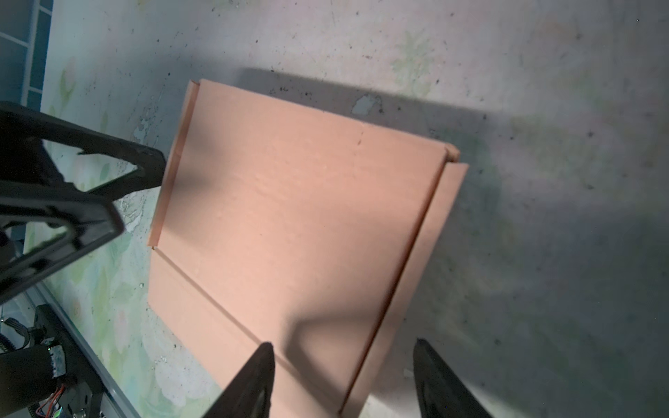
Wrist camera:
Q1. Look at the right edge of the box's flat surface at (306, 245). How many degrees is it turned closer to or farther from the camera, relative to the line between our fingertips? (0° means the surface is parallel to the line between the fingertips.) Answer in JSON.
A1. {"direction": "closer", "degrees": 26}

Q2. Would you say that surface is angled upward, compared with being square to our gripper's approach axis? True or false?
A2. true

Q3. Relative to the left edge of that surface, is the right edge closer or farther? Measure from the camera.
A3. closer

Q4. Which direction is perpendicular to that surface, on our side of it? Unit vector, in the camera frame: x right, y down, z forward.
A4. (-0.46, -0.08, -0.89)

